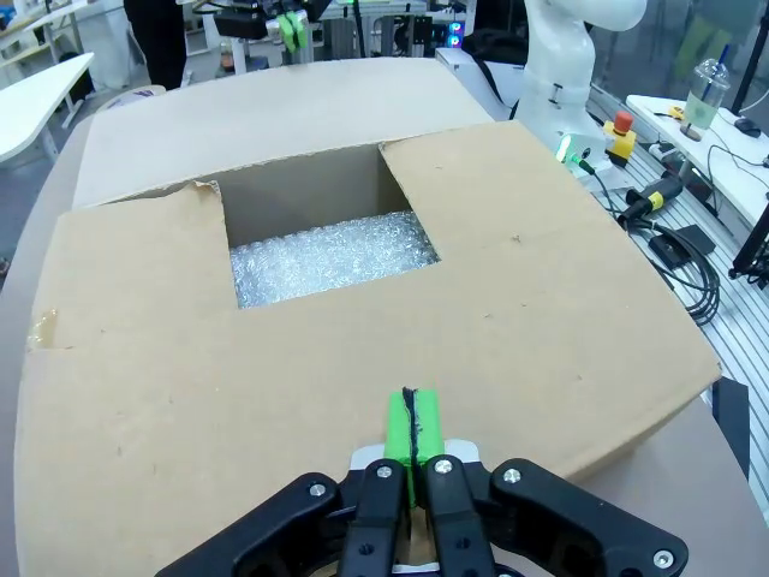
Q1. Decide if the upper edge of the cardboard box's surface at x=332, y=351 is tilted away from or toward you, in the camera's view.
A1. Away from me.

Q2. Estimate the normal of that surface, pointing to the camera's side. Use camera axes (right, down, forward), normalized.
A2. [0.02, -0.66, -0.75]

